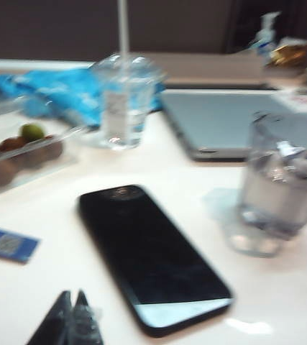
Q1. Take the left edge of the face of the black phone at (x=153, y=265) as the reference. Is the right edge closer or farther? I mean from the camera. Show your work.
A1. Normal (right, down, forward): [0.13, -0.84, -0.53]
Result: farther

